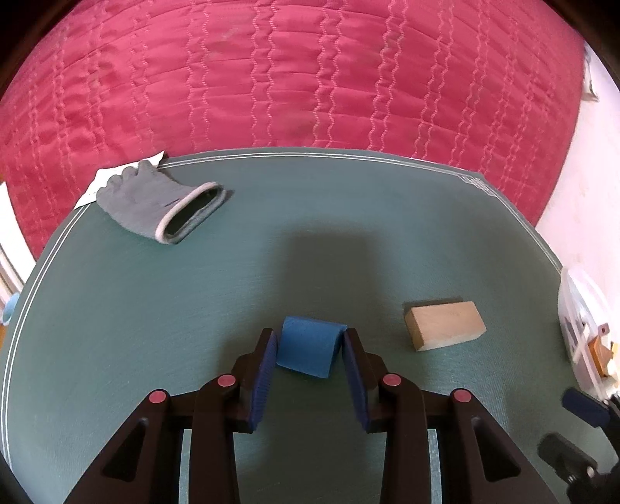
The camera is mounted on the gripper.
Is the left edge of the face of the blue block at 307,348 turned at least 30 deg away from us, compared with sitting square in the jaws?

no

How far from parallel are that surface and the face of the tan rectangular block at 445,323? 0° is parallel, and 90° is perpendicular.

32 deg

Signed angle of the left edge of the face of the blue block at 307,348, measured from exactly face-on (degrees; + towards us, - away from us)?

-17

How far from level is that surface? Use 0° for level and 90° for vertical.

36 deg

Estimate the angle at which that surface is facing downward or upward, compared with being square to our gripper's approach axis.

27 deg upward

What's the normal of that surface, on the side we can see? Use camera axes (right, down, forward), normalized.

[-0.29, -0.28, -0.92]

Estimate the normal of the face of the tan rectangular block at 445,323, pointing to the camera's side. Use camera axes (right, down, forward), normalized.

[0.08, -0.66, -0.75]

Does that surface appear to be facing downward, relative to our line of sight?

no

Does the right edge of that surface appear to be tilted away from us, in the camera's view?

yes

